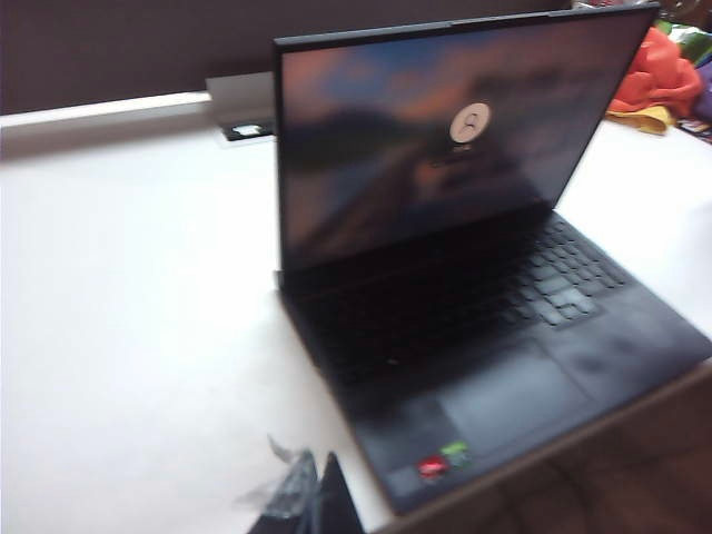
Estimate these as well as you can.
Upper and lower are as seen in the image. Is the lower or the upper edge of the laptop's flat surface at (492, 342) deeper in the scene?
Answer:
the upper edge
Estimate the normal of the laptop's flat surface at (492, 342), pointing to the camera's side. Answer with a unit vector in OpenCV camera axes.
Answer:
(0.06, -0.73, -0.68)
